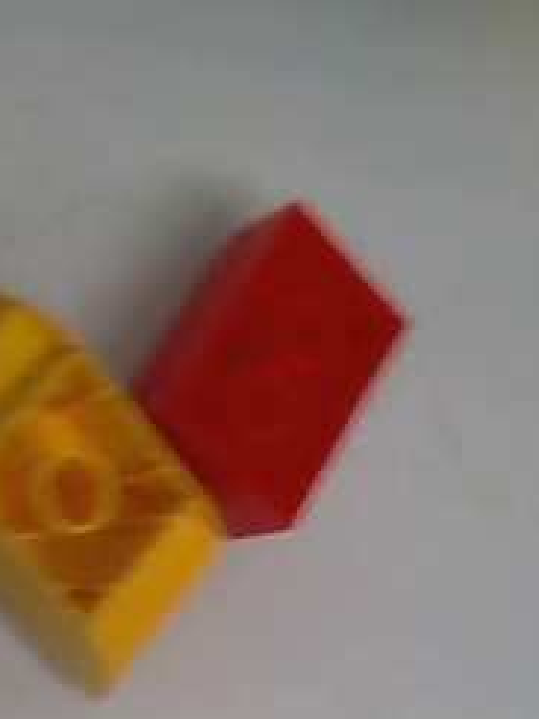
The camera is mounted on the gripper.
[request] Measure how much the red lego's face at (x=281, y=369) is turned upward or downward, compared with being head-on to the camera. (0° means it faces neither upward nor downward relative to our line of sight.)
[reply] 15° up.
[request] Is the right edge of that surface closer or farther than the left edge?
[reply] Farther.
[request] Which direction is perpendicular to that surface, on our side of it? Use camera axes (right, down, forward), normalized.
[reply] x=0.59, y=-0.22, z=-0.78
